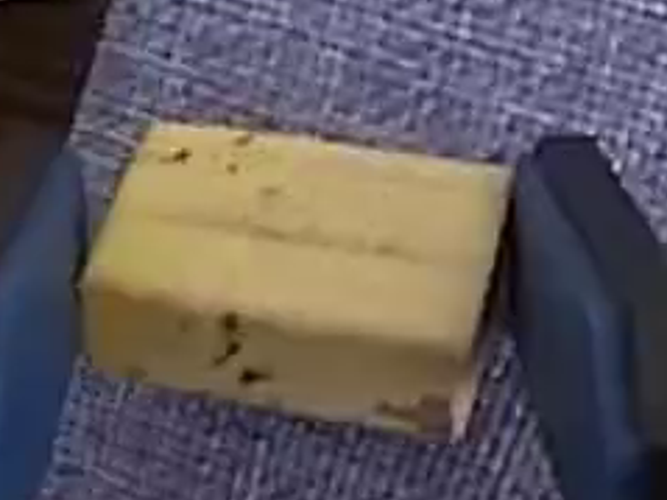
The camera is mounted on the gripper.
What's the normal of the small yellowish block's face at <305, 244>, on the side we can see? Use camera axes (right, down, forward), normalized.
(-0.08, -0.68, -0.73)
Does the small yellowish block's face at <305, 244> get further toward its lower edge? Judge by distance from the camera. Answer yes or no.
no
